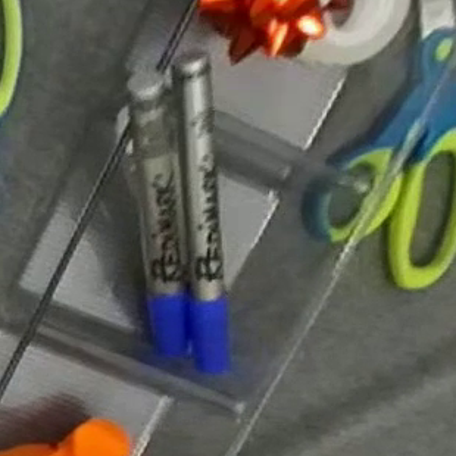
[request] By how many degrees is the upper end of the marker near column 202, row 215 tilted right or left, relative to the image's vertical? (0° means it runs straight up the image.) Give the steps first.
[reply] Ends: upper column 191, row 50; lower column 213, row 373
Result: 4 deg left
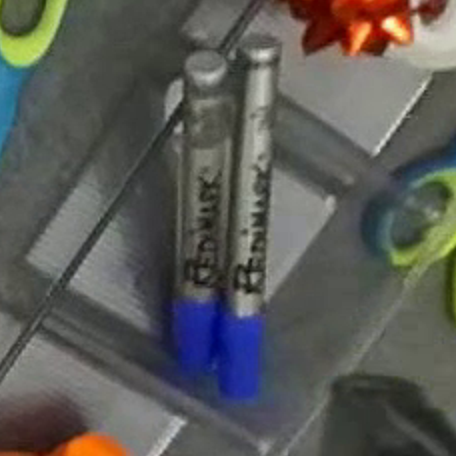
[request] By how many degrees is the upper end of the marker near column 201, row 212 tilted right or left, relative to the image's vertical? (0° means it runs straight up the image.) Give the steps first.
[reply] Ends: upper column 210, row 51; lower column 192, row 372
Result: 3 deg right
